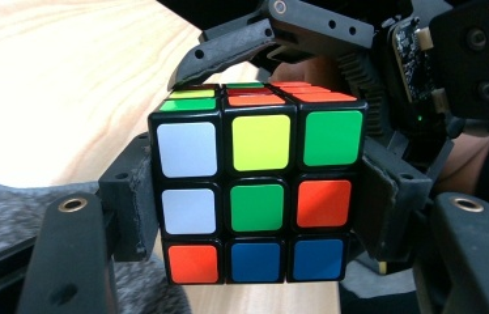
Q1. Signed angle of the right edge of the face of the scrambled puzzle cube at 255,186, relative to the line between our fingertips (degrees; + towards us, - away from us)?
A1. -1

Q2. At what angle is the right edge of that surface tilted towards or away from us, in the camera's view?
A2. 6 degrees away from us

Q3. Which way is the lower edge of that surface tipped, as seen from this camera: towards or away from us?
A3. away from us

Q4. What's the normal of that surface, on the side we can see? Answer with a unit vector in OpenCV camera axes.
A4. (0.07, 0.29, -0.96)

